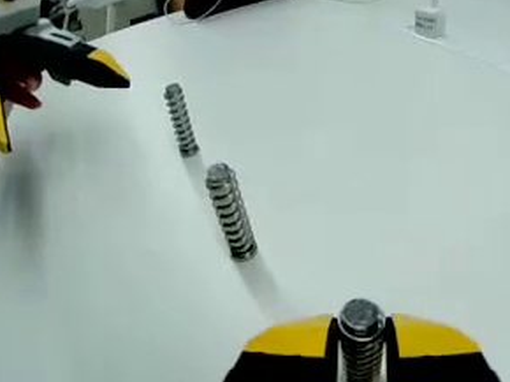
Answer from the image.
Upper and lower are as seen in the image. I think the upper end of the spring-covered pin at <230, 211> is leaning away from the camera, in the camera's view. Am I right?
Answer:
no
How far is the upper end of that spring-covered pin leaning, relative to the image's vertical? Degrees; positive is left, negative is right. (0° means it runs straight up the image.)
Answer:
18
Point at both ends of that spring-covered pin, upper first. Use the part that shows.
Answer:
<215, 163> and <247, 258>
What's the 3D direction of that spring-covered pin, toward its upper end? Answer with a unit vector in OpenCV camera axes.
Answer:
(-0.19, -0.75, -0.63)
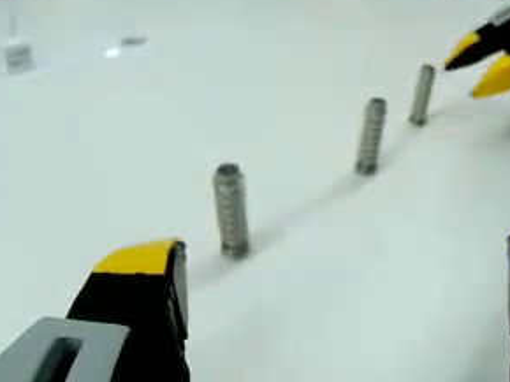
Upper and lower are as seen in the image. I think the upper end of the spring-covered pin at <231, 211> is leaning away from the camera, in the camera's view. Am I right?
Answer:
no
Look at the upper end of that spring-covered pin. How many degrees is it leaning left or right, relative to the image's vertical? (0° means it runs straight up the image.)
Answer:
left by 6 degrees
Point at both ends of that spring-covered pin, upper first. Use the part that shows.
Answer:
<227, 164> and <237, 258>
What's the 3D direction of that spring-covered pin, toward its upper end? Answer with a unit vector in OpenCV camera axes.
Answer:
(-0.02, -0.75, -0.66)
